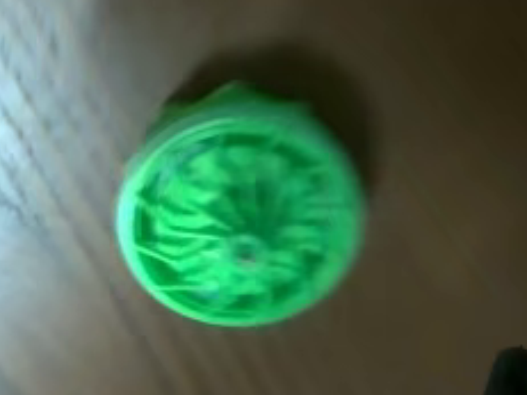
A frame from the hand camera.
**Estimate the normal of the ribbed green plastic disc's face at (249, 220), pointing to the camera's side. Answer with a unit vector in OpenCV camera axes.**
x=0.11, y=0.42, z=-0.90

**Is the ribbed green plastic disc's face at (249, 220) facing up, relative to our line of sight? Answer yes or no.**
no

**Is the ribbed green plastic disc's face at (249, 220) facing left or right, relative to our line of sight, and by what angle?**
right by 6°

